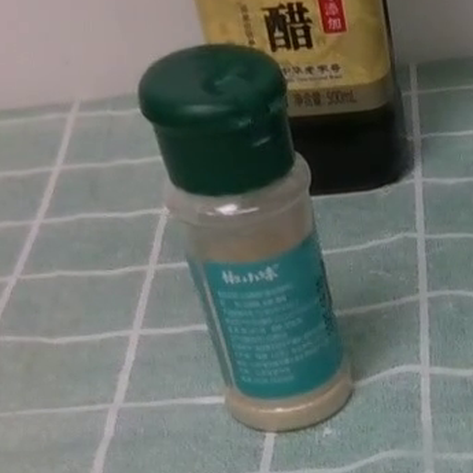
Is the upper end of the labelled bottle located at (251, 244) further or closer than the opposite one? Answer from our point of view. closer
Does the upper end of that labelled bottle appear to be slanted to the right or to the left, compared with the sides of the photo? left
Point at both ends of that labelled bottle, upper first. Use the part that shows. (203, 45) and (296, 428)
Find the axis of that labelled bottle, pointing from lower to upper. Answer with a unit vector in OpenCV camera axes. x=-0.19, y=-0.85, z=-0.50
